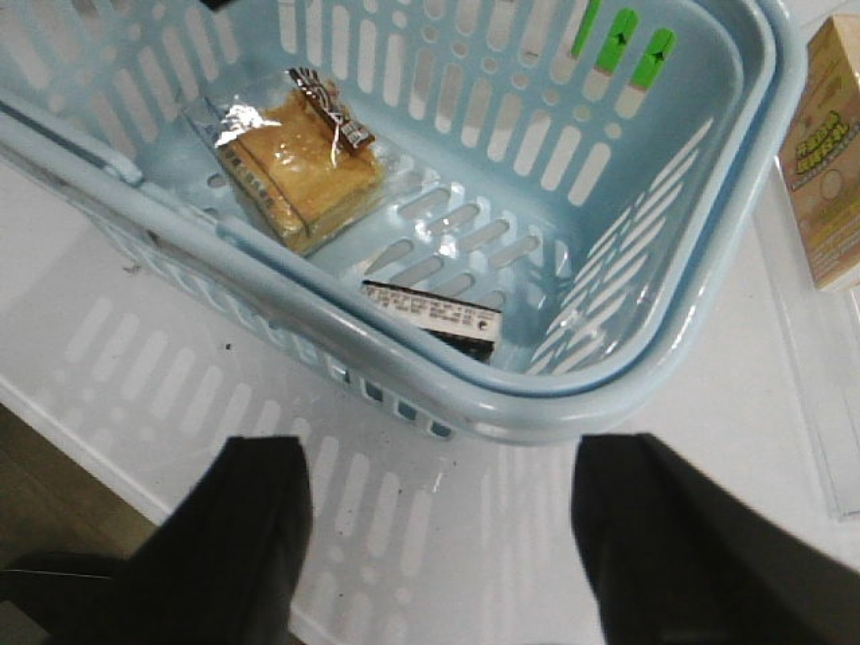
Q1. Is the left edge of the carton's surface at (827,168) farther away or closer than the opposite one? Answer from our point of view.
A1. farther away

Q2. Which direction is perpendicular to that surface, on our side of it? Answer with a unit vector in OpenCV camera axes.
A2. x=-0.99, y=-0.02, z=-0.12

